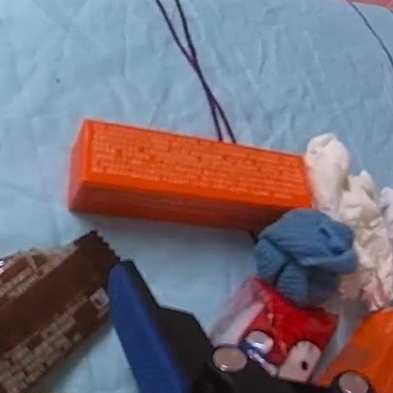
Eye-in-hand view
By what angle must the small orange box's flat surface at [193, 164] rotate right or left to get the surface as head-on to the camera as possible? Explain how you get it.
Normal (right, down, forward): [0.42, -0.39, -0.82]
Result: Turn it 28° left
